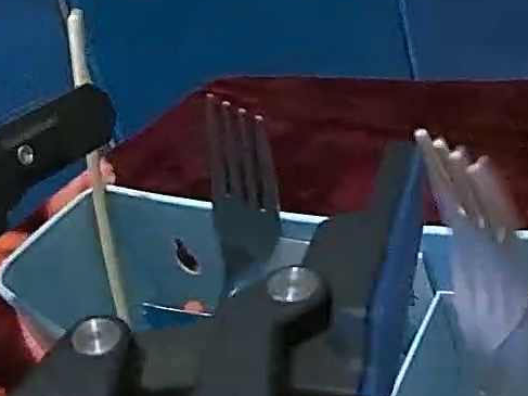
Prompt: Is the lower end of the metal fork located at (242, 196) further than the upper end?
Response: Yes.

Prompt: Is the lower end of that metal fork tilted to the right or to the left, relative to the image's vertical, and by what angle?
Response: 5° right.

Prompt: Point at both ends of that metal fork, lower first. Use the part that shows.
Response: (253, 298) and (236, 94)

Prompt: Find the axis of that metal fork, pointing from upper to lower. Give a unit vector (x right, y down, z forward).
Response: x=0.03, y=0.80, z=0.60

